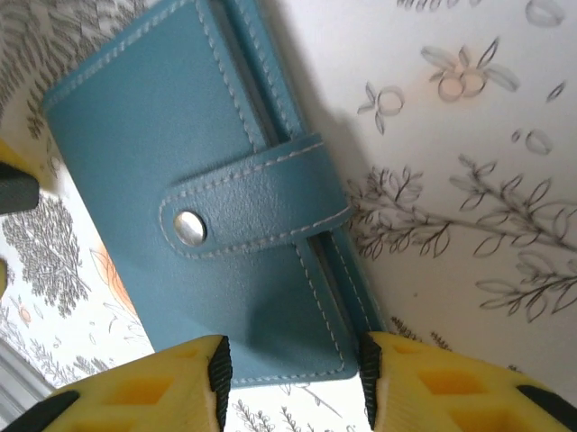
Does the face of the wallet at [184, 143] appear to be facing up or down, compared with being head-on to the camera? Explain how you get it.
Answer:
Normal (right, down, forward): [-0.41, 0.27, -0.87]
Result: down
